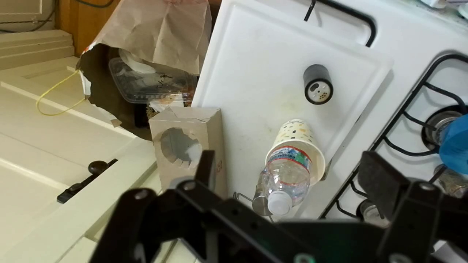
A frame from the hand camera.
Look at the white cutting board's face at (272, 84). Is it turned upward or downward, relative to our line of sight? down
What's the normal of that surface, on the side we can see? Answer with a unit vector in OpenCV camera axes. (-0.22, 0.41, -0.88)
